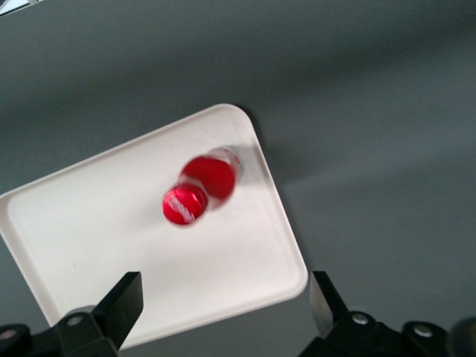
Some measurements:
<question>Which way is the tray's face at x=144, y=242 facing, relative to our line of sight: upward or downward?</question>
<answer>Down</answer>
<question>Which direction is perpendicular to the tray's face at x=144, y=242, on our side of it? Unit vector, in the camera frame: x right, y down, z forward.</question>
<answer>x=-0.07, y=0.18, z=-0.98</answer>
